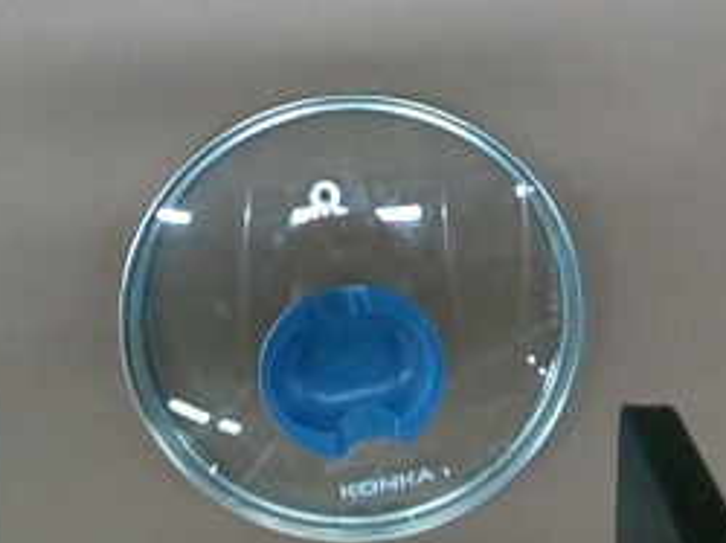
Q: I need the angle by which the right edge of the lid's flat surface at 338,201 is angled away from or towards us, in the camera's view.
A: 0 degrees
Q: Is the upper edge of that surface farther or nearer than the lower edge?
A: nearer
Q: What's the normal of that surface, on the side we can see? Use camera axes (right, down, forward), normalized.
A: x=0.02, y=0.32, z=-0.95
